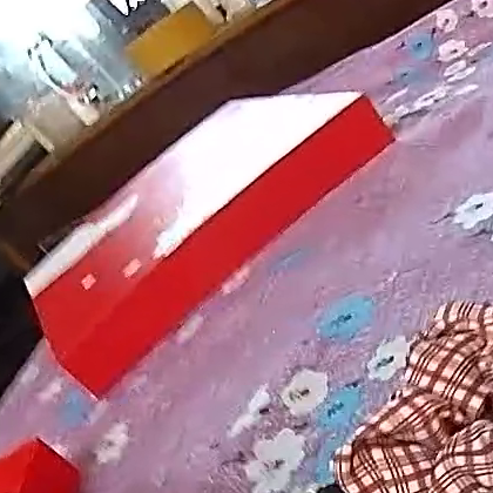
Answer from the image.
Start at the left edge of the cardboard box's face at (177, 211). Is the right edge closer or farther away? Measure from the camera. Closer
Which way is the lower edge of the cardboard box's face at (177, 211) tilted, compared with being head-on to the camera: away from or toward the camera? Toward
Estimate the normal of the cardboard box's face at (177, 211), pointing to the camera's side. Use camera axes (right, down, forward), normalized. (-0.58, -0.73, -0.36)
